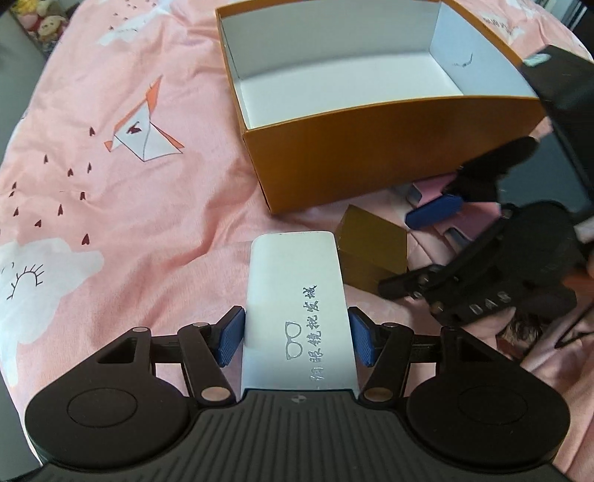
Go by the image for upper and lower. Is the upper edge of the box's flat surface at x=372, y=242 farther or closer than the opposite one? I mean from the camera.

Farther.

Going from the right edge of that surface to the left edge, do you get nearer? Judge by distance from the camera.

Yes.

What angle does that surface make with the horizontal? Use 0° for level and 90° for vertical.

19°.

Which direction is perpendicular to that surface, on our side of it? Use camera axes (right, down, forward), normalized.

[0.12, -0.52, -0.84]

